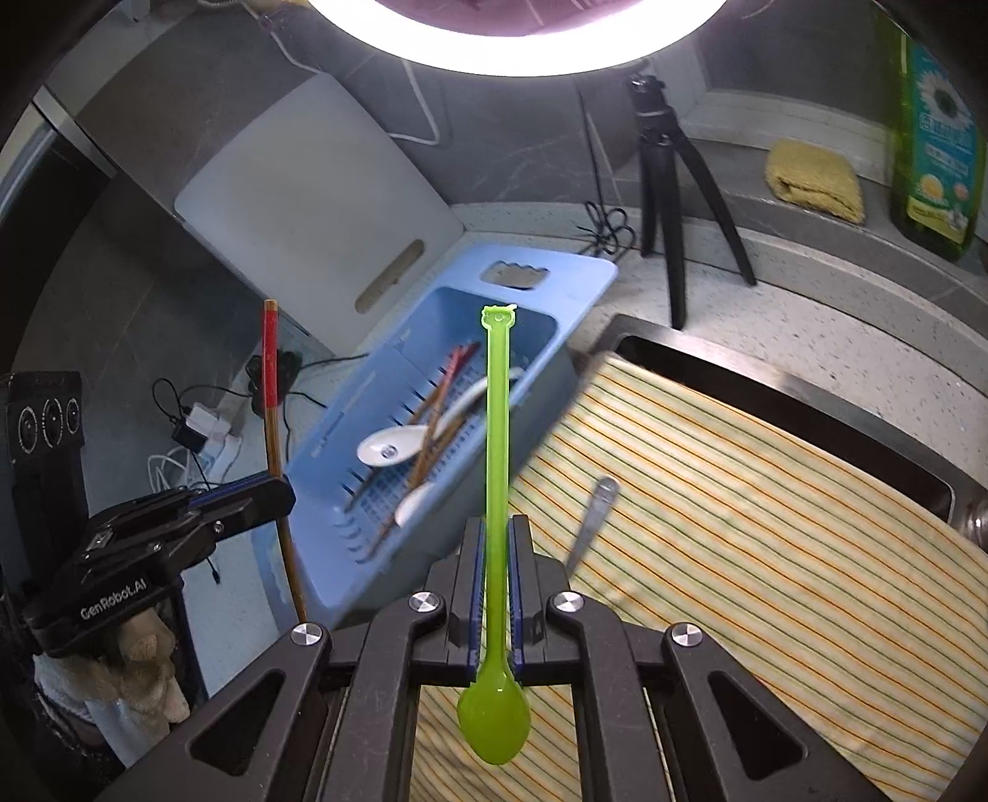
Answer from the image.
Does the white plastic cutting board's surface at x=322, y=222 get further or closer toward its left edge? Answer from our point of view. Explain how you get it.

Normal (right, down, forward): (0.58, 0.34, -0.74)
Result: Closer

